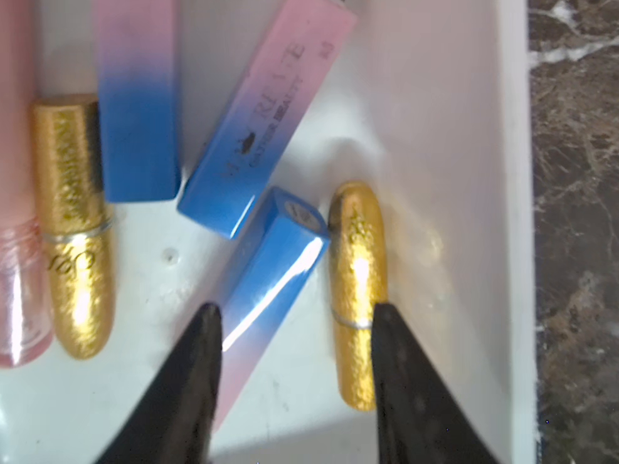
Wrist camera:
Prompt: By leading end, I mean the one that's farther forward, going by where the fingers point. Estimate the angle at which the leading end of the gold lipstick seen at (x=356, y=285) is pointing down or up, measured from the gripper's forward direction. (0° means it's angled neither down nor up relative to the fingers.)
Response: 67 deg up.

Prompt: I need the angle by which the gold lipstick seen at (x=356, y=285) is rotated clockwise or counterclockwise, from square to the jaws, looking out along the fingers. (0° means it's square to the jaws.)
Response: 2 deg clockwise.

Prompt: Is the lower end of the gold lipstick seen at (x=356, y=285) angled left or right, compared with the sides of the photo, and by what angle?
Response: 2 deg left.

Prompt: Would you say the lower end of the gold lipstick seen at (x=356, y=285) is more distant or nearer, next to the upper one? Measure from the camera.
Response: More distant.

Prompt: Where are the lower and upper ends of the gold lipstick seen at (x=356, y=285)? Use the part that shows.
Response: (x=351, y=410) and (x=360, y=182)

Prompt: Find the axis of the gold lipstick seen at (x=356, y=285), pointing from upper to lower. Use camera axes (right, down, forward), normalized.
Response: (-0.03, 0.93, 0.38)

